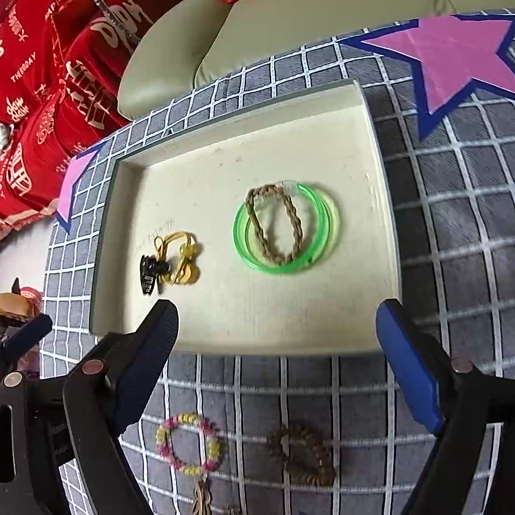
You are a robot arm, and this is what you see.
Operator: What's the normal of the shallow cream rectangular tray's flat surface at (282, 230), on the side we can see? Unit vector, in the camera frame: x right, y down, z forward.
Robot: [-0.44, -0.23, -0.87]
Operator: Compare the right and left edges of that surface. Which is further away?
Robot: Left.
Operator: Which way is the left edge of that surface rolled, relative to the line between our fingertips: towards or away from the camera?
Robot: Away.
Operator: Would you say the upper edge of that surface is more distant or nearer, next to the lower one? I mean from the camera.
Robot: More distant.
